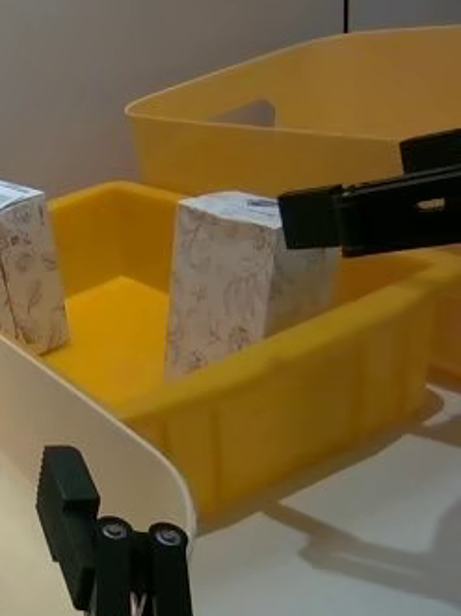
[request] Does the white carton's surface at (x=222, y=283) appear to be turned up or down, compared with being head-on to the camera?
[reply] down
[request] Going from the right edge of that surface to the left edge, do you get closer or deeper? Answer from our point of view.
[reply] deeper
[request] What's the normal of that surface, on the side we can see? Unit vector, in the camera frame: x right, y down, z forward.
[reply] [-0.75, 0.24, -0.62]
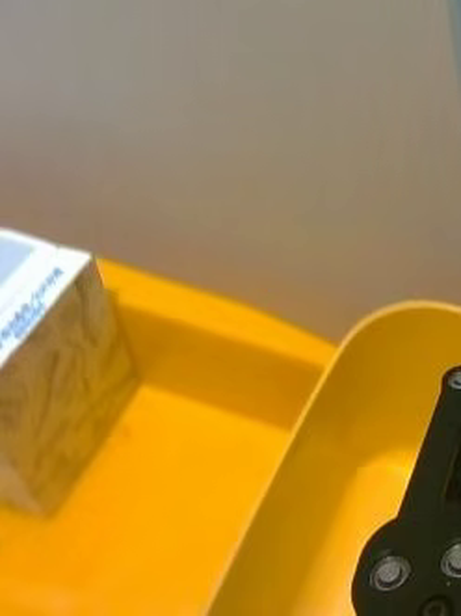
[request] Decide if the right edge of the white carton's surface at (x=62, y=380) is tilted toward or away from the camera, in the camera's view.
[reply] away
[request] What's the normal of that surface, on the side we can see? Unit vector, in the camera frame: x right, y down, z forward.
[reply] [0.91, 0.29, -0.30]
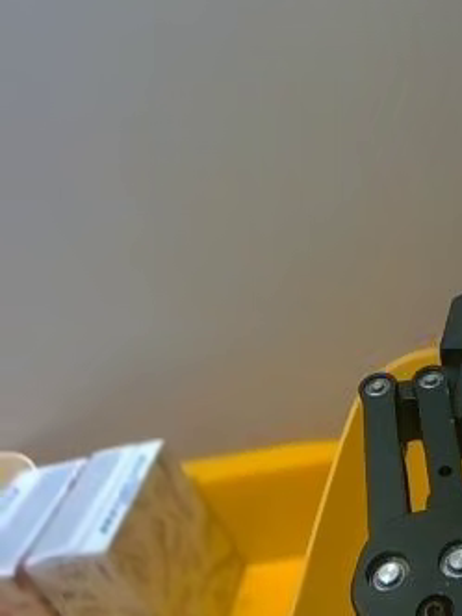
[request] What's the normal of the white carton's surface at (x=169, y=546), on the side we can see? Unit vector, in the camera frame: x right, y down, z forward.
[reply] [0.88, -0.17, -0.44]
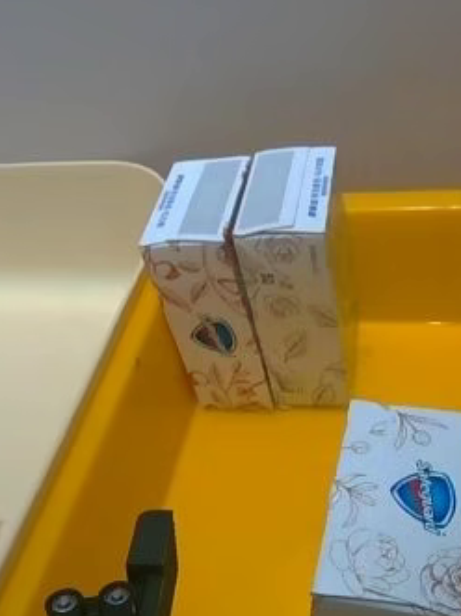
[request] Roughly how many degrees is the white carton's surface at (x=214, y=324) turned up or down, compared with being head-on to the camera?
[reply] 44° down
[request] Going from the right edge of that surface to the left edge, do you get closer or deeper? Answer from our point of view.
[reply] deeper
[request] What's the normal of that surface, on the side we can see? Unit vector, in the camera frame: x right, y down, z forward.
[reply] [-0.19, 0.67, -0.72]
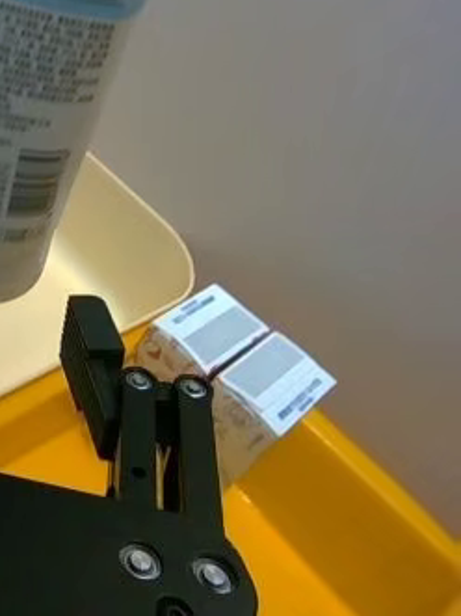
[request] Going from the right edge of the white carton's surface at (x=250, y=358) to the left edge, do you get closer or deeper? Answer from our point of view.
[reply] closer
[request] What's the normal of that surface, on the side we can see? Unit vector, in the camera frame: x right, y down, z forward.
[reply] [0.46, -0.67, -0.58]
